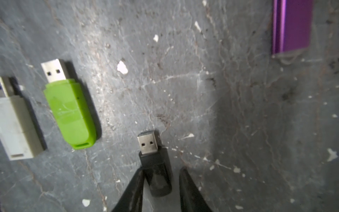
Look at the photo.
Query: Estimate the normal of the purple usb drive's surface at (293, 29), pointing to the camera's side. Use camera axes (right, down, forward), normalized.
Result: [0.04, 0.24, -0.97]
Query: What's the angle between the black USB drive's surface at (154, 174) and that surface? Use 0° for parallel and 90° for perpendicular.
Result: 3°.
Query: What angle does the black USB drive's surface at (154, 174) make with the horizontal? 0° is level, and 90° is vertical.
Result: 3°.
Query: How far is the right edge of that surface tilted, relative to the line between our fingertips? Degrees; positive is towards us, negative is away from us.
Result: 3
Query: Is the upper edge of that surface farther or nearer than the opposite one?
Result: Nearer.
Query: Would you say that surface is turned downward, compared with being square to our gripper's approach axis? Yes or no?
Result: No.
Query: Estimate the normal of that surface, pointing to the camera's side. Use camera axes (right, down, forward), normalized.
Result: [-0.01, 0.22, -0.97]
